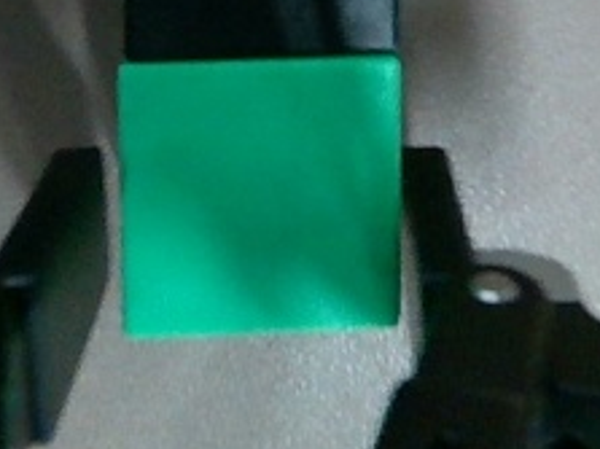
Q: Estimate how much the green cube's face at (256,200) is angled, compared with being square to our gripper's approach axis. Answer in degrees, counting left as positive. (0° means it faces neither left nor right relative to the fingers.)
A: -6
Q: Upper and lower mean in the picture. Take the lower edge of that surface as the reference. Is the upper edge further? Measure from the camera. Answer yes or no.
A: no
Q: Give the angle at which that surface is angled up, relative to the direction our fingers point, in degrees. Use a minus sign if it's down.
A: 6
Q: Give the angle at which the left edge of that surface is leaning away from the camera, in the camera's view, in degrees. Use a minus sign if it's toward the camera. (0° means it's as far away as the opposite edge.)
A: -4
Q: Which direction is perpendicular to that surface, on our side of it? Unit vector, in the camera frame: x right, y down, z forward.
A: x=0.10, y=0.37, z=-0.92
